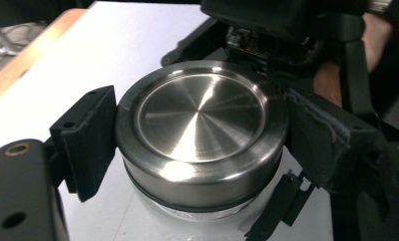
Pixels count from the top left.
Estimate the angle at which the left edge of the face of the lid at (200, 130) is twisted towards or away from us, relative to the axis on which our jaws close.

4° away

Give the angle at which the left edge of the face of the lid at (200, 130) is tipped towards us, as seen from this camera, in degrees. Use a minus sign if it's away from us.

-2

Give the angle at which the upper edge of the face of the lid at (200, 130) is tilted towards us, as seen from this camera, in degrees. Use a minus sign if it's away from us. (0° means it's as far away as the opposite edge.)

-36

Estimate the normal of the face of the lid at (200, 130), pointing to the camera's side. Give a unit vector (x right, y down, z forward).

(-0.03, -0.62, -0.79)

